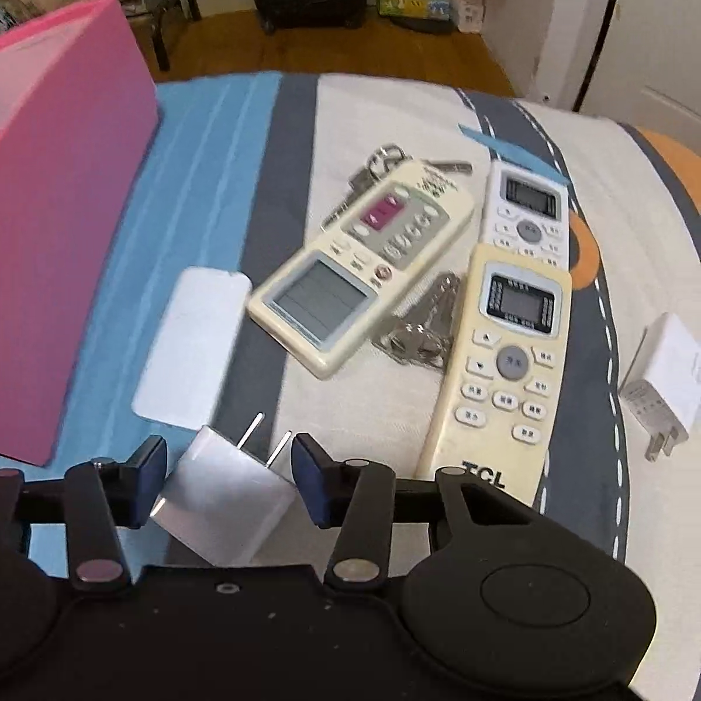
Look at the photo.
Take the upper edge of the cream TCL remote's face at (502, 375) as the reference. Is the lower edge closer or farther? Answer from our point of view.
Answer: closer
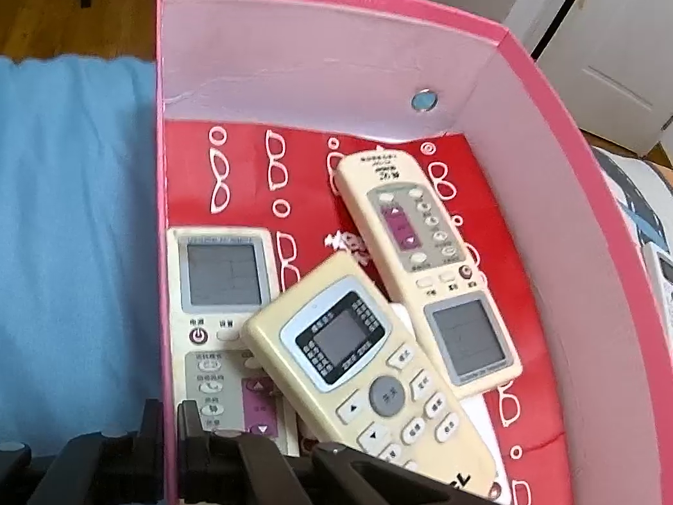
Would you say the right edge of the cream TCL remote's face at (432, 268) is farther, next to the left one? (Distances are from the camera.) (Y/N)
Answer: Y
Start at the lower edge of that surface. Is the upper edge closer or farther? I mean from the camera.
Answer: farther
